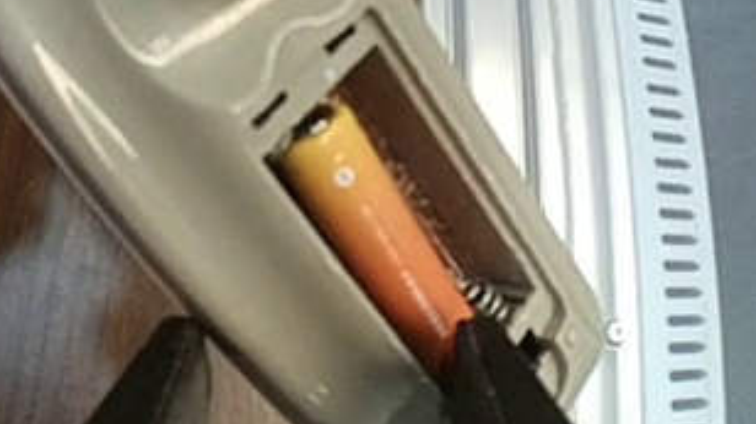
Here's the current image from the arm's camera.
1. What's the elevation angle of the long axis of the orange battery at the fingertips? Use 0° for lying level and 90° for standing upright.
23°
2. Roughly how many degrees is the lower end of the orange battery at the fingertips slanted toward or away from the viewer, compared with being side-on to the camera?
26° away
